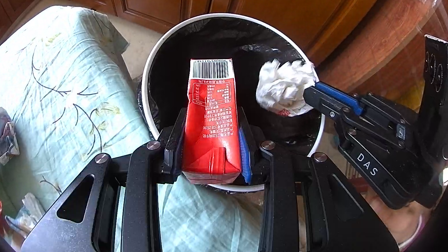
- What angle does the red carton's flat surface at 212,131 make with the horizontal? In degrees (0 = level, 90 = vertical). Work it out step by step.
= Normal (right, down, forward): [0.03, -0.44, -0.90]
Up: [0.21, -0.19, -0.96]
Result: 18 deg
